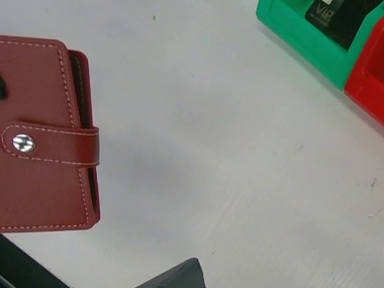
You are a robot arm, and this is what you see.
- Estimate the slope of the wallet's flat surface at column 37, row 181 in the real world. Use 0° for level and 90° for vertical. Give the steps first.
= Normal (right, down, forward): x=-0.01, y=0.15, z=-0.99
Up: x=-0.38, y=-0.39, z=-0.84
Result: 39°
